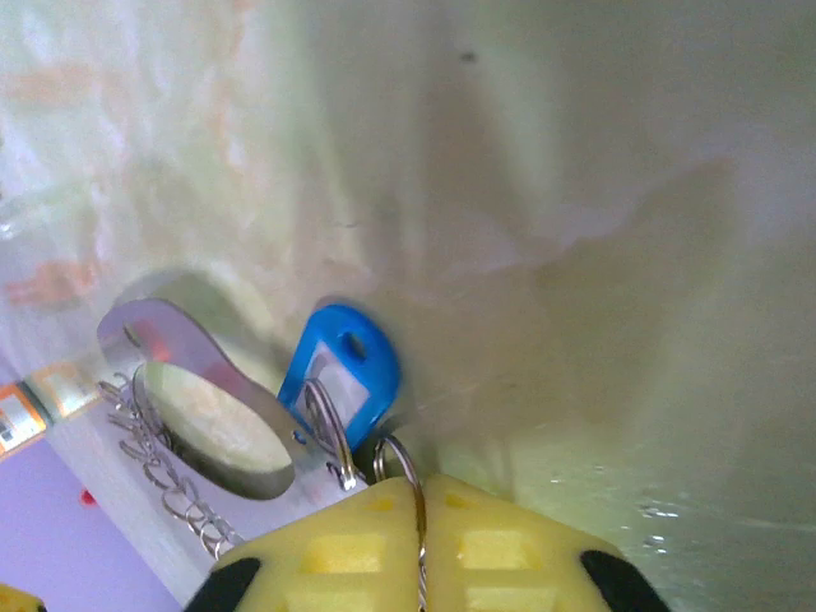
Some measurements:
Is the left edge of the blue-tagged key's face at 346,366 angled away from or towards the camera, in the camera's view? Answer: Away from the camera.
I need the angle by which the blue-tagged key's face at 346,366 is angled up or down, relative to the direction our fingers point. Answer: Down by 6°.
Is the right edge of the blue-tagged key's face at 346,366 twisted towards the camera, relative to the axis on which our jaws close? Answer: Yes.
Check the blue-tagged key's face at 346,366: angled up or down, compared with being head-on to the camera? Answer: Down.
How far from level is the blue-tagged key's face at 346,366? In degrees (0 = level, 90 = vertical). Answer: 4°.
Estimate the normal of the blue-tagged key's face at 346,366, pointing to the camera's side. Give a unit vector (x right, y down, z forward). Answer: [-0.63, 0.41, -0.65]
